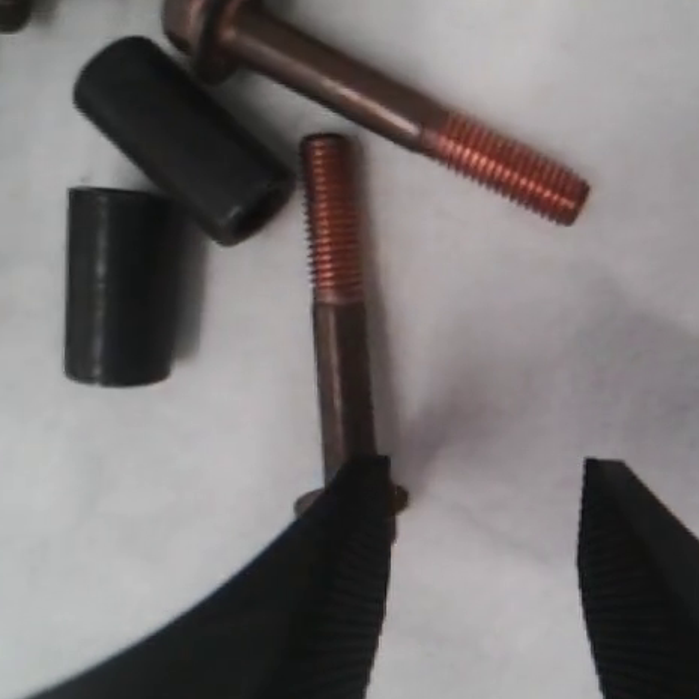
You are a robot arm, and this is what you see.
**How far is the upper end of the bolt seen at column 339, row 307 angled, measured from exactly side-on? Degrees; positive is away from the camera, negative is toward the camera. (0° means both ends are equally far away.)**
-5

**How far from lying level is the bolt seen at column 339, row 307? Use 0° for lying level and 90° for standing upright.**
4°

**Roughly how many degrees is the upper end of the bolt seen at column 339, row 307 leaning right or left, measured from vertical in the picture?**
left by 3°

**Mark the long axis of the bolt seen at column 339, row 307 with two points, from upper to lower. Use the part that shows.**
column 329, row 134 and column 348, row 479

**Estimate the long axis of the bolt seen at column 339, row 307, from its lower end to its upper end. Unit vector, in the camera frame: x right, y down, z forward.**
x=-0.06, y=-0.99, z=-0.13

